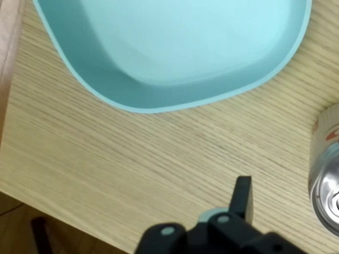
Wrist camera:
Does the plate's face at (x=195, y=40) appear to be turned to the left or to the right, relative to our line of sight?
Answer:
left
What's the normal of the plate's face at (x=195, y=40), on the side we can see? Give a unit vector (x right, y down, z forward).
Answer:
x=-0.42, y=0.20, z=-0.88
